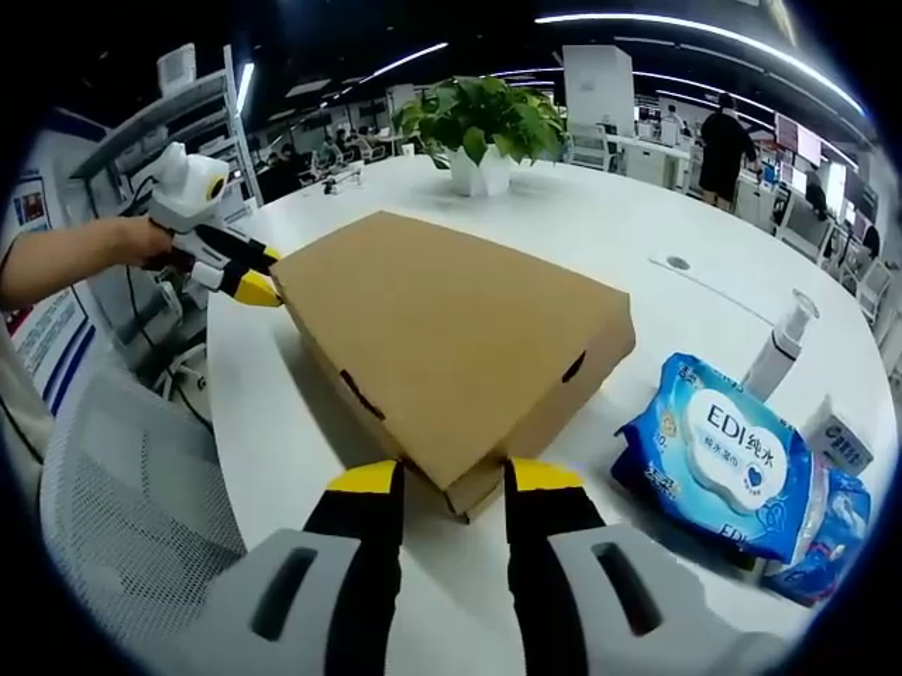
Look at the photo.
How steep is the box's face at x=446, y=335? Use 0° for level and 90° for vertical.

1°.

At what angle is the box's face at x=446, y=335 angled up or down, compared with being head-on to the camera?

Up by 47°.

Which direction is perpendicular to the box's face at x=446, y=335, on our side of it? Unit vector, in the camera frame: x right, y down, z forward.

[-0.13, -0.72, -0.69]

